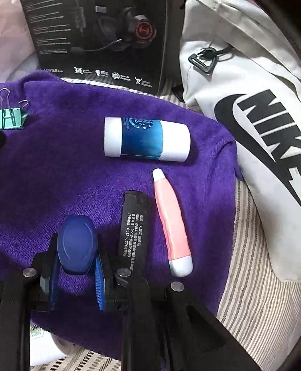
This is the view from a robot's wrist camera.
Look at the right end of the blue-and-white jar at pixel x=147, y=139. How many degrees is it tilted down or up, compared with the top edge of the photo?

down by 8°

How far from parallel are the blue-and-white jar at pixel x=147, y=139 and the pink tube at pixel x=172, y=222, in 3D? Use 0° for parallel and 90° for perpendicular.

76°

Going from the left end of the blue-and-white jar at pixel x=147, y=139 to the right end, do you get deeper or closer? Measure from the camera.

deeper

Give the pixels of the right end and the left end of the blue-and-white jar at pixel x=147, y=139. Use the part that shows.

x=190, y=147 and x=103, y=134

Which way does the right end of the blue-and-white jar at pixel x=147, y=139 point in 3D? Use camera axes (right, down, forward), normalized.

(0.96, 0.11, 0.24)

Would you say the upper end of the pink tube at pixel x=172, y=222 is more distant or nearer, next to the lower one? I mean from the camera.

more distant

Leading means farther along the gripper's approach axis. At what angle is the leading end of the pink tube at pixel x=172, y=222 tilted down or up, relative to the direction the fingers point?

up by 47°

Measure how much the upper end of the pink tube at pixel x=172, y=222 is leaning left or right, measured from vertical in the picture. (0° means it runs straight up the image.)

left by 14°

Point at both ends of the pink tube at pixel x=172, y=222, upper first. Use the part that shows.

x=156, y=168 and x=183, y=277

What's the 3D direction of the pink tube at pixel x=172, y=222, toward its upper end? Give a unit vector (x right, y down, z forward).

(-0.26, -0.85, 0.45)

